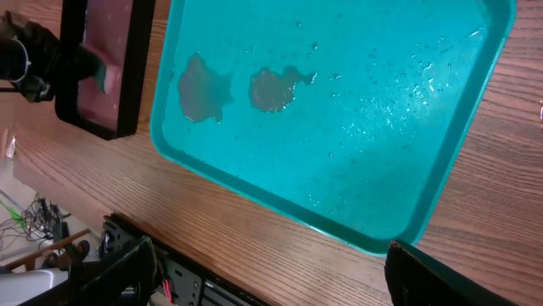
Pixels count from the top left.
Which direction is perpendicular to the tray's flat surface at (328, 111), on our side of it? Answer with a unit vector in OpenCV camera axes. (-0.44, 0.08, -0.90)
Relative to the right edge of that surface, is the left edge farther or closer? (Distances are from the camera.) Farther
